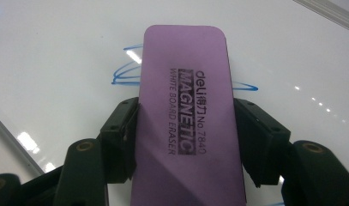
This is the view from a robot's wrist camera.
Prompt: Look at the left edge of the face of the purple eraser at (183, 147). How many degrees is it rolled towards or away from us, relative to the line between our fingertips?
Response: away by 2°

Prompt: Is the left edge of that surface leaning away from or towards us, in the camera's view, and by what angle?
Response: towards by 4°

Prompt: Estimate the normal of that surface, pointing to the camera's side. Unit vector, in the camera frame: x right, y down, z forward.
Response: [0.01, -0.26, -0.96]

